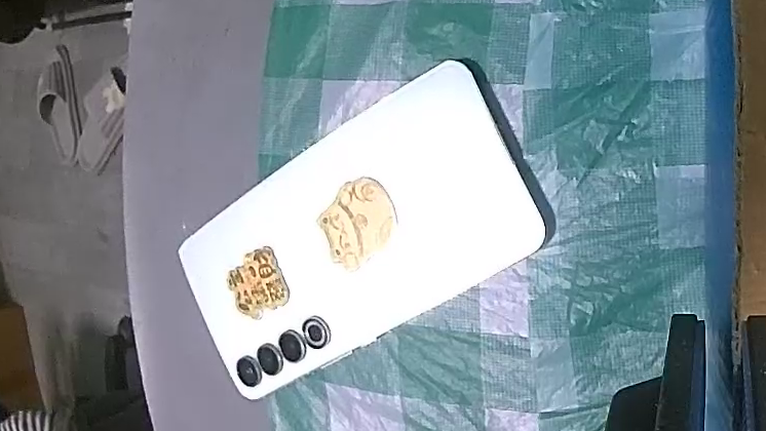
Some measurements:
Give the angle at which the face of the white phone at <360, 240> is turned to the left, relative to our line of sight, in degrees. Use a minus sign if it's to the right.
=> 27
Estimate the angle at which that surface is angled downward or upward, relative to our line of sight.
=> 6° downward
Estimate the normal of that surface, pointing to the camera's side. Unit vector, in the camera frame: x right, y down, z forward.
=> [-0.42, 0.06, -0.91]
